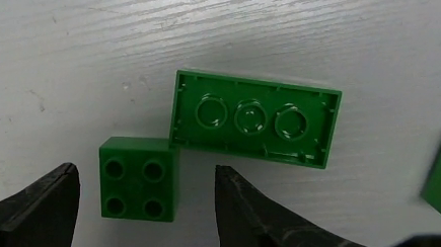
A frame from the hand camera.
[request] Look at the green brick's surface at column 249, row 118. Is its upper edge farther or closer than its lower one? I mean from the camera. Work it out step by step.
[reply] Normal (right, down, forward): [-0.03, 0.29, -0.96]
Result: Closer
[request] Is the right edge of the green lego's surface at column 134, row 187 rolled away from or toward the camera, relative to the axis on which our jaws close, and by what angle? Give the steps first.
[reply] Normal (right, down, forward): [0.00, 0.22, -0.98]
Line between the fingertips: [0.99, 0.00, 0.14]
Result: Toward by 8°
